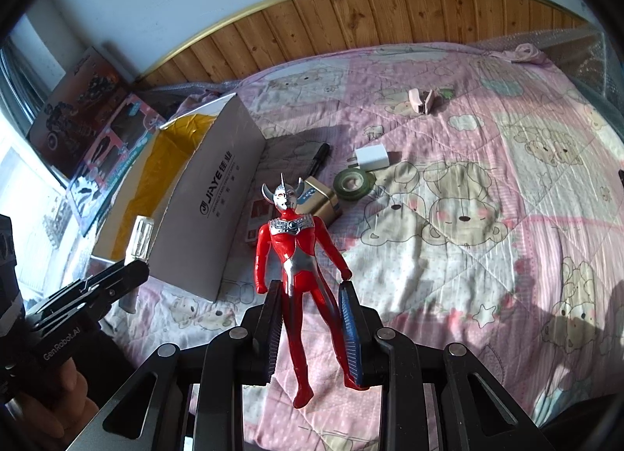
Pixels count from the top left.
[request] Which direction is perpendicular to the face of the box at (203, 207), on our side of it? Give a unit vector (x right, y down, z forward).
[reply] (0.94, -0.02, -0.35)
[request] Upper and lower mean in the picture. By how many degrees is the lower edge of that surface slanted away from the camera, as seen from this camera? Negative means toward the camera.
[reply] -5
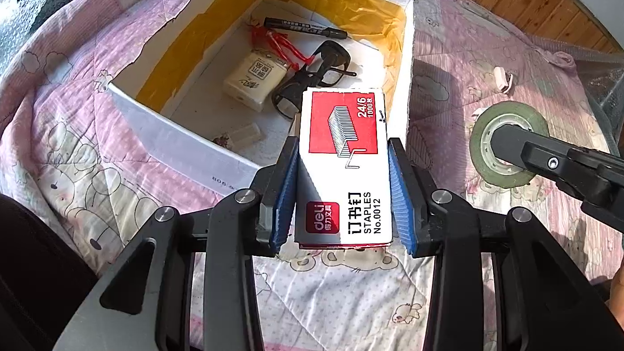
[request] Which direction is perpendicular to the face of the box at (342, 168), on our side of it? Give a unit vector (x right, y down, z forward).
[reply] (-0.06, -0.22, -0.97)
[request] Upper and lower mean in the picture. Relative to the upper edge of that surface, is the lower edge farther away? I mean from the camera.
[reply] No
